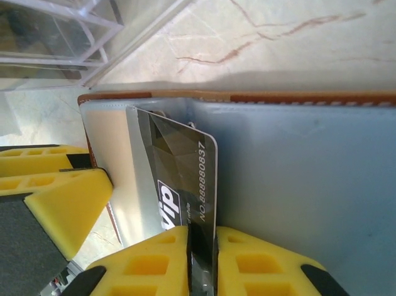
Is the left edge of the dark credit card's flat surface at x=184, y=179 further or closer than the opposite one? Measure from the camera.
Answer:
Further
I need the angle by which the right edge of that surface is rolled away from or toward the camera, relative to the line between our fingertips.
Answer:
47° toward the camera
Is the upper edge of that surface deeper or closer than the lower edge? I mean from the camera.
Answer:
Closer
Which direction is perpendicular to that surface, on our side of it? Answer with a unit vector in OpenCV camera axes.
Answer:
x=-0.73, y=0.29, z=-0.62
